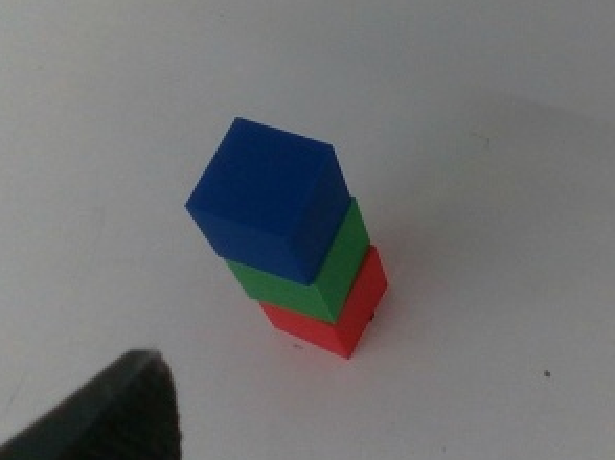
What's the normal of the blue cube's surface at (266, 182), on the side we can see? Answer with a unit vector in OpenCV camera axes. x=-0.19, y=-0.37, z=-0.91
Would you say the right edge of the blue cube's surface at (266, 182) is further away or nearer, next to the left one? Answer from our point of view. Nearer
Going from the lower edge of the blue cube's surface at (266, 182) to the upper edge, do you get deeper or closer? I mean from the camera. Deeper
